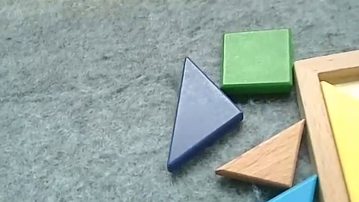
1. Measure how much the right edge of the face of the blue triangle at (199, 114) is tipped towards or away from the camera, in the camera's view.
7° towards
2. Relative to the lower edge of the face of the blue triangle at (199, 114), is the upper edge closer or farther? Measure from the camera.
Farther
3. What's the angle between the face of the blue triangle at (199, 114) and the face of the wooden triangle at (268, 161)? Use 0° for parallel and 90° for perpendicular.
0°
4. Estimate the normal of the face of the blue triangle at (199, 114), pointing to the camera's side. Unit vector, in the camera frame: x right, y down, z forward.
(-0.16, -0.49, -0.86)
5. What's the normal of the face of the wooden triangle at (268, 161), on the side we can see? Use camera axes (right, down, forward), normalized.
(-0.17, -0.49, -0.85)
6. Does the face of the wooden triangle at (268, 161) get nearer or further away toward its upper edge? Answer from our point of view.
Further away
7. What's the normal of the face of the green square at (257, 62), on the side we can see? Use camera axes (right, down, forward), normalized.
(-0.18, -0.49, -0.85)
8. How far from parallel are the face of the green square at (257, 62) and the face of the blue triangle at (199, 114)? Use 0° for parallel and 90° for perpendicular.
1°
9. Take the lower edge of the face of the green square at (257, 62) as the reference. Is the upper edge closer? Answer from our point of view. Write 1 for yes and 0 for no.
0
